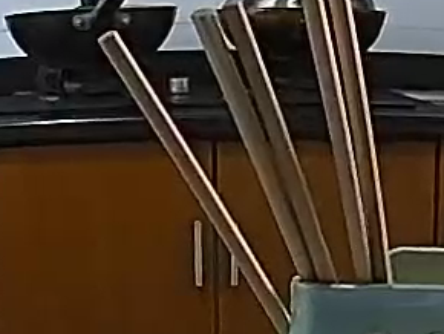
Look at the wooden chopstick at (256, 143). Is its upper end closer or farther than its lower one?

Closer

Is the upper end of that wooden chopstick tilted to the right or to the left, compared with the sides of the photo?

Left

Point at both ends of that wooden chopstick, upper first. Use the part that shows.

(201, 8) and (308, 279)

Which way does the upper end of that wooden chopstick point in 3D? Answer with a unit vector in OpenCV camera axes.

x=-0.33, y=-0.80, z=-0.50

